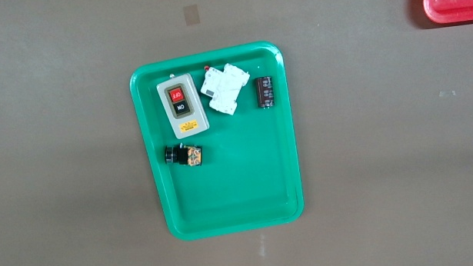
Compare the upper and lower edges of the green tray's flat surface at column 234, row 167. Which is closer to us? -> Upper.
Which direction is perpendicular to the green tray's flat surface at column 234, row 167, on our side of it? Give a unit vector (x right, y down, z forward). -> [0.03, 0.17, -0.98]
